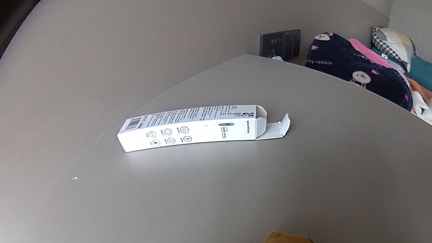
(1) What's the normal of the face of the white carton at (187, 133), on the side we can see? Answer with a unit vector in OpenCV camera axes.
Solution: (-0.14, 0.55, -0.82)
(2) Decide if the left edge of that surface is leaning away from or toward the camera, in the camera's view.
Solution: away
